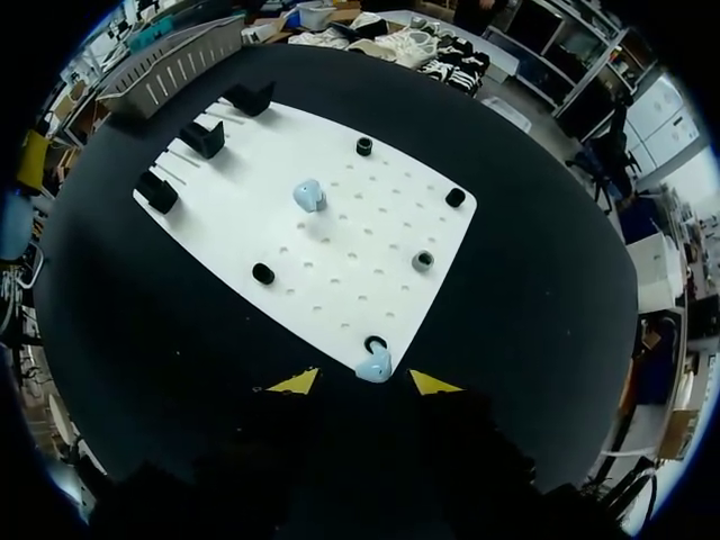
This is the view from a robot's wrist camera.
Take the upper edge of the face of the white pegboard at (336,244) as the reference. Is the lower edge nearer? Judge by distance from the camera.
Yes.

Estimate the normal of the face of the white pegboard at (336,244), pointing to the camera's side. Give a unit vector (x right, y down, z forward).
[0.07, -0.24, -0.97]

